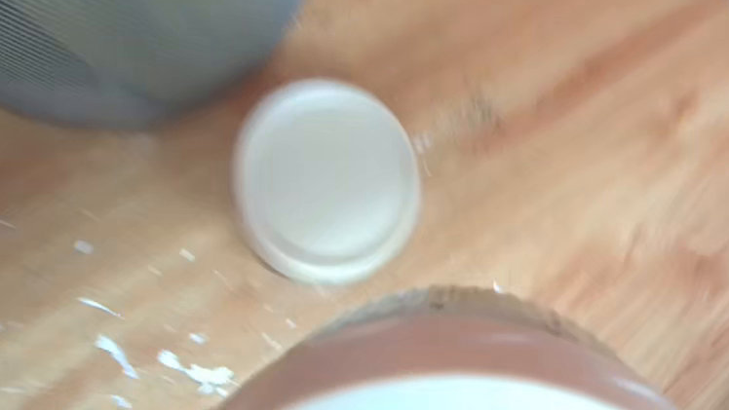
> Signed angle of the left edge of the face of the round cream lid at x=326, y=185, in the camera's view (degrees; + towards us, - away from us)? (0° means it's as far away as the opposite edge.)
8
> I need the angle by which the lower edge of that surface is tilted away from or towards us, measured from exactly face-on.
12° towards us
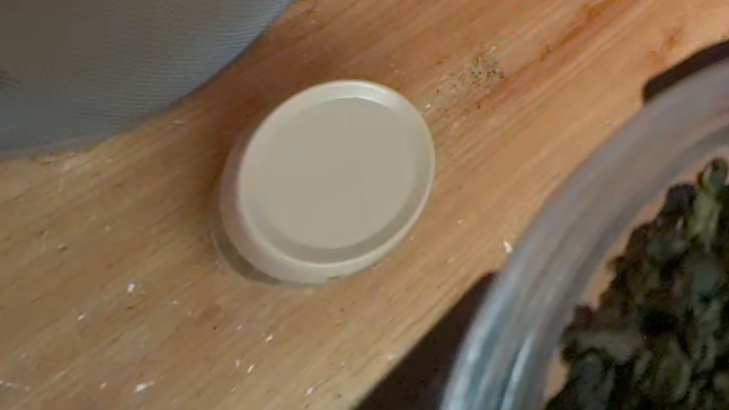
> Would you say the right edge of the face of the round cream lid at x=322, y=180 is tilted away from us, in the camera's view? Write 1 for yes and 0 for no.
1
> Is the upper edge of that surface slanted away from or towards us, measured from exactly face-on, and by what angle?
9° away from us
